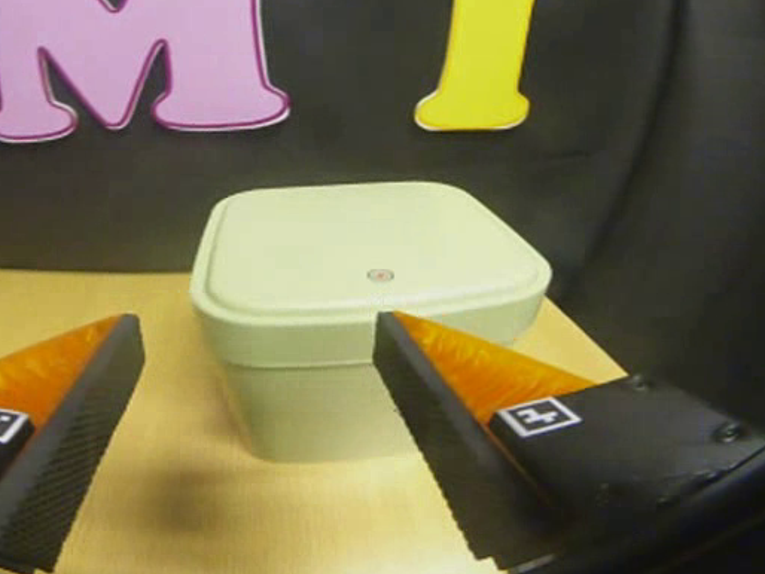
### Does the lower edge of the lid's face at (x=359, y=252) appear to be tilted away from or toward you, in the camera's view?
Toward.

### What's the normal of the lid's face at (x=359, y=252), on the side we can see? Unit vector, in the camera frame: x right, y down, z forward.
(0.08, -0.79, -0.60)

